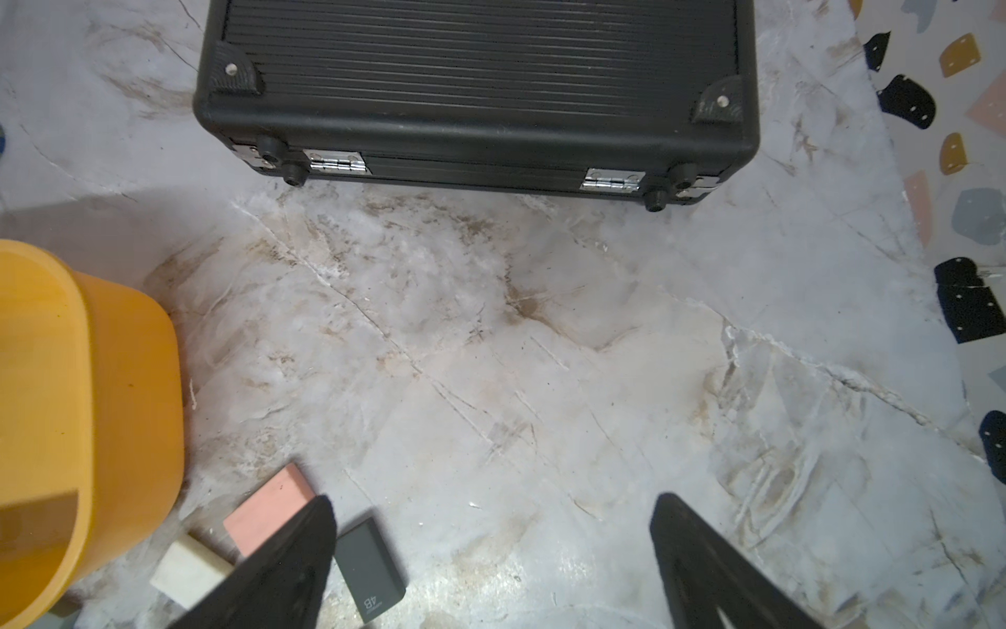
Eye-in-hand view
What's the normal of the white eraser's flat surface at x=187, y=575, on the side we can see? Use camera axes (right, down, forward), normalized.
x=0.04, y=-0.14, z=-0.99
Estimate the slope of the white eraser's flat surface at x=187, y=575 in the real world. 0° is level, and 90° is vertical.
1 degree
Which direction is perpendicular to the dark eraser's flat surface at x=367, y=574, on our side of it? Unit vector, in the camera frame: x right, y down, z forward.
x=0.01, y=-0.14, z=-0.99
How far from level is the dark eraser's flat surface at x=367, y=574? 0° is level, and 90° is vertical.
1 degree
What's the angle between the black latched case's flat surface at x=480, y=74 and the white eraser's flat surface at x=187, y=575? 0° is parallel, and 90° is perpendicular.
2 degrees
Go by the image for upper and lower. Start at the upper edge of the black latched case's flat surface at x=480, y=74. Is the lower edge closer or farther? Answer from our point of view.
closer
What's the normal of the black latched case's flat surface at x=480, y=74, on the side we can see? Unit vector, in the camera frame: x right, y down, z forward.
x=0.04, y=-0.10, z=-0.99
